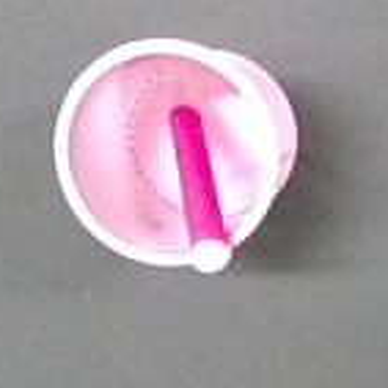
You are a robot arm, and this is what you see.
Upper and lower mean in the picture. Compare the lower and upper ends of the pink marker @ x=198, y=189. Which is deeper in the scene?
the upper end

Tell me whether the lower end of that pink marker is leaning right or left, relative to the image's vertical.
right

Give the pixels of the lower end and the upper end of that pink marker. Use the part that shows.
x=214, y=271 and x=182, y=105

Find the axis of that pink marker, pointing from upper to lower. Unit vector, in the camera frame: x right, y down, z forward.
x=0.11, y=0.64, z=-0.76

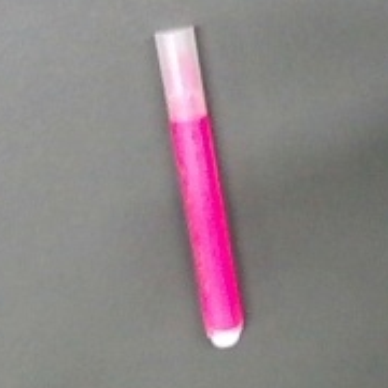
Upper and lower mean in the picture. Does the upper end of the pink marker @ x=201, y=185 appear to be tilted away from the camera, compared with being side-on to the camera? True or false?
false

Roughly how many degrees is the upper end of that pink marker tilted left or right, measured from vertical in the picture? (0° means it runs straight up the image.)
left by 10°

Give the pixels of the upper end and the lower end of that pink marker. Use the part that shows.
x=173, y=29 and x=229, y=346

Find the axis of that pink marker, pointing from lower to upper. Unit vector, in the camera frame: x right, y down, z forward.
x=-0.17, y=-0.94, z=-0.28

